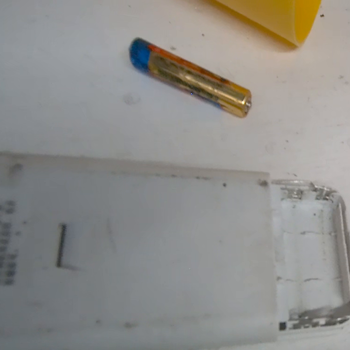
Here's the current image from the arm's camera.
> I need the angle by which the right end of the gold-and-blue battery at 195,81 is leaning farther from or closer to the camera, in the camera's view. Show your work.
Ends: right 250,107; left 129,49
Axis, left to right (right, down, forward): (0.90, 0.31, -0.31)
Result: closer to the camera by 19 degrees
